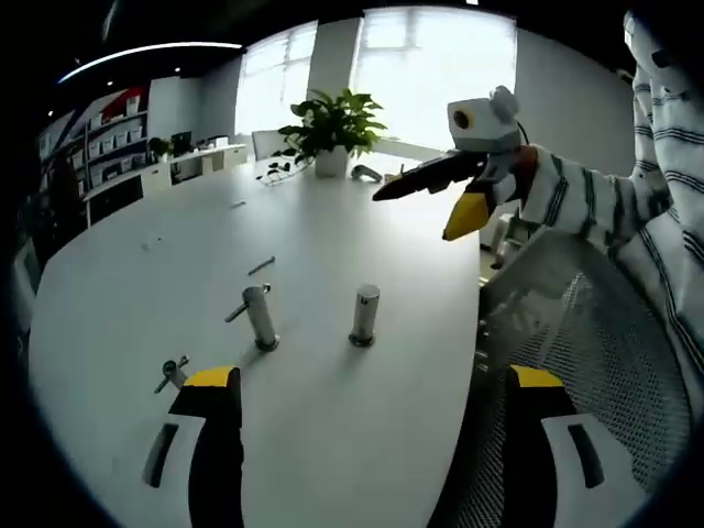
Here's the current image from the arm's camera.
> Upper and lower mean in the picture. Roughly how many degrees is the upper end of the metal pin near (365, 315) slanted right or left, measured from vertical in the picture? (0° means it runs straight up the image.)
7° right.
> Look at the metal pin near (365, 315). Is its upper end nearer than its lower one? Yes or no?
Yes.
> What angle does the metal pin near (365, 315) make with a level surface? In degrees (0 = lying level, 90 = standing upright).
88°.
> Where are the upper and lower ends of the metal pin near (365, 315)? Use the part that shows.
(369, 284) and (361, 346)
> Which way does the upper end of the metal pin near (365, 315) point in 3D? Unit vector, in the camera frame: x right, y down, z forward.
x=0.06, y=-0.83, z=-0.56
